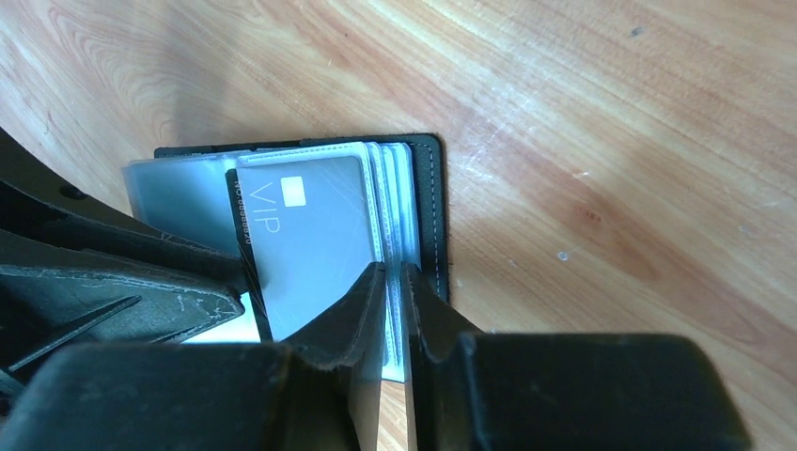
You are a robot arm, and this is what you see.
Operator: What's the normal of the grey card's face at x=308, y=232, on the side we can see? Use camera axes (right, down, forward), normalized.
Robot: x=-0.29, y=0.26, z=-0.92
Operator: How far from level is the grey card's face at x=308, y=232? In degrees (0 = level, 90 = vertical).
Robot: 15 degrees
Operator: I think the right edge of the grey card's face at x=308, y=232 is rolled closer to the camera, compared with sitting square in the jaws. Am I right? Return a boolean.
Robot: True
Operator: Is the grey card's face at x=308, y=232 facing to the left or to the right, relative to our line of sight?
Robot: Left
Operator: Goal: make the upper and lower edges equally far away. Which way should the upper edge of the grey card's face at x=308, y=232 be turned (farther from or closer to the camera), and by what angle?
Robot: Turn it 18 degrees farther from the camera
